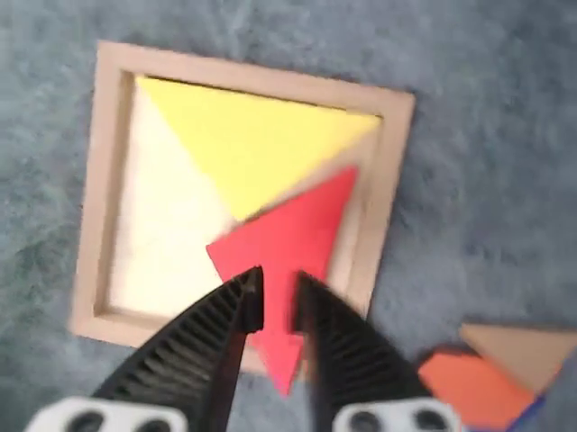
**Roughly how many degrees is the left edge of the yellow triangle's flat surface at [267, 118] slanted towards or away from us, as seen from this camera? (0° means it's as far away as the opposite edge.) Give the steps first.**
Normal (right, down, forward): x=-0.10, y=0.18, z=-0.98
Result: 9 deg away from us

